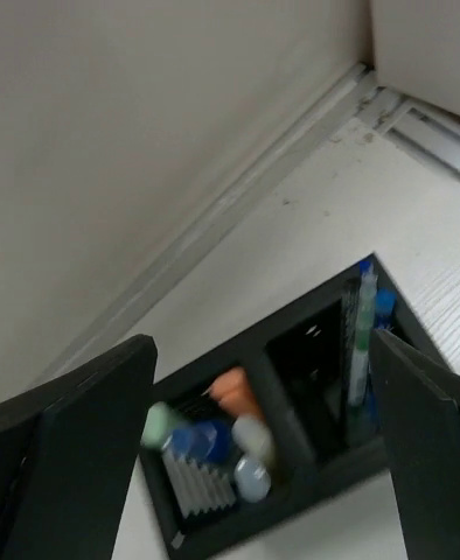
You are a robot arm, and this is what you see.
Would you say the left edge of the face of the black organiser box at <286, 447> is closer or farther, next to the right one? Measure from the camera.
farther
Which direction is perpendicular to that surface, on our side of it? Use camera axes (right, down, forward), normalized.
x=-0.42, y=-0.33, z=-0.84
